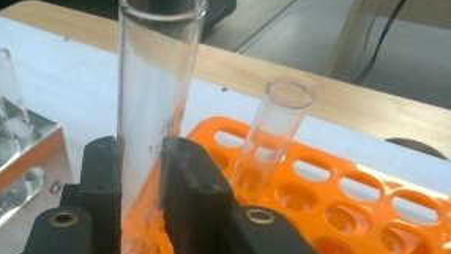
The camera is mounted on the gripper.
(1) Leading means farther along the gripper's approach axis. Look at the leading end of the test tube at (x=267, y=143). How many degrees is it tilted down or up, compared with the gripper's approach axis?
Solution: 57° down
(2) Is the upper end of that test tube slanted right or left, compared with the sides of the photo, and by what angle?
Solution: 22° right
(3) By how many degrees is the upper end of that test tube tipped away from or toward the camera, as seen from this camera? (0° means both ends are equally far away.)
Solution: 45° toward
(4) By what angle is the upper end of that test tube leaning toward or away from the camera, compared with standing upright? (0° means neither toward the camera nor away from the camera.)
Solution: 4° toward
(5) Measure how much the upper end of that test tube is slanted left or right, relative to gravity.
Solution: 3° right
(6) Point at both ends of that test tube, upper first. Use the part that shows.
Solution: (x=293, y=78) and (x=242, y=203)
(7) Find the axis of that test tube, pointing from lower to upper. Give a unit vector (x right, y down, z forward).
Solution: [0.16, -0.71, -0.68]
